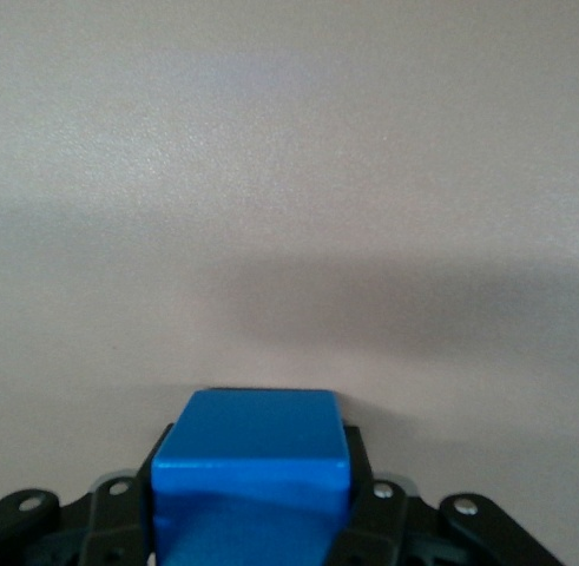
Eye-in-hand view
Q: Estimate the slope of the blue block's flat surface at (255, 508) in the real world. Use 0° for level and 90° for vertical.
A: 7°
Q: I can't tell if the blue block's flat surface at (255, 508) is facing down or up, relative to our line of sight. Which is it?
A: down
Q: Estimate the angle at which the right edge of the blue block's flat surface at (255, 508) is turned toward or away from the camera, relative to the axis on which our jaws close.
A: 1° away from the camera
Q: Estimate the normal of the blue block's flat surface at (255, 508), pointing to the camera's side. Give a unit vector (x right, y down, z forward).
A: (0.01, 0.07, -1.00)
